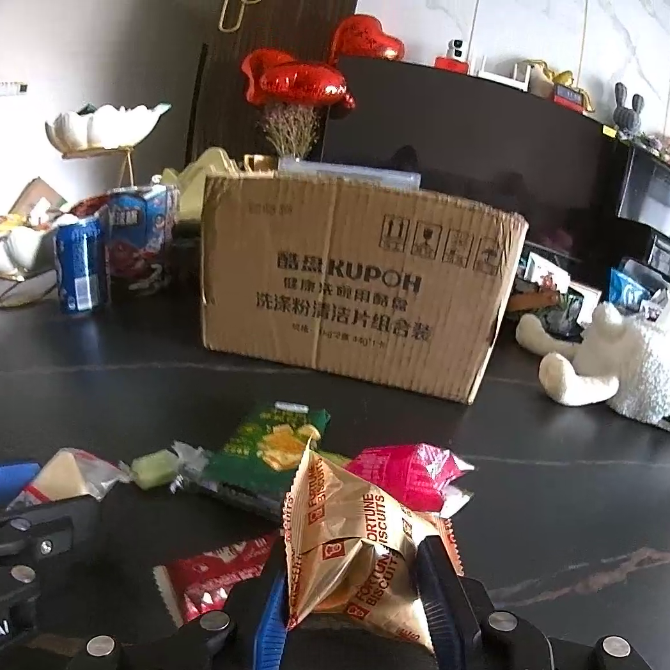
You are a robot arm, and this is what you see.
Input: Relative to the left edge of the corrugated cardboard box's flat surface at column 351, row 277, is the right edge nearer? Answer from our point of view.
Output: Yes.
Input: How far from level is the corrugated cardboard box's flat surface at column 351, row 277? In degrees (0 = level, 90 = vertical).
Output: 88°.
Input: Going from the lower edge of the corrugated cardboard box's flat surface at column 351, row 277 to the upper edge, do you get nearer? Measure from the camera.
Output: Yes.
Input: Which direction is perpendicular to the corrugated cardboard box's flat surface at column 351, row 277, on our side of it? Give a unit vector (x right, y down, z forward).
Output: x=-0.23, y=0.40, z=-0.89
